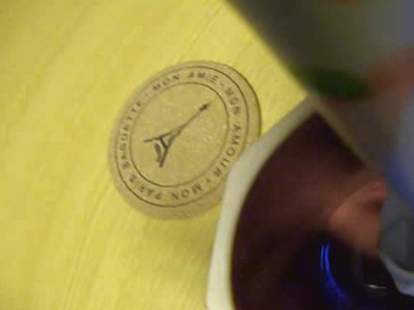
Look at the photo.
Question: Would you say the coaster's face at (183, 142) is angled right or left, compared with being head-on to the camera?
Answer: left

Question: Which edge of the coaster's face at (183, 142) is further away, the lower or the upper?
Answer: upper

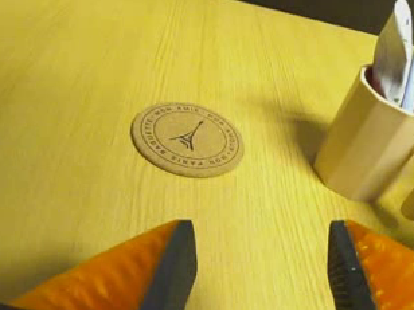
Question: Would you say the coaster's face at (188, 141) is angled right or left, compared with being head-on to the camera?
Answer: right

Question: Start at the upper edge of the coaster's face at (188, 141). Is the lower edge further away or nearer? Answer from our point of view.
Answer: nearer

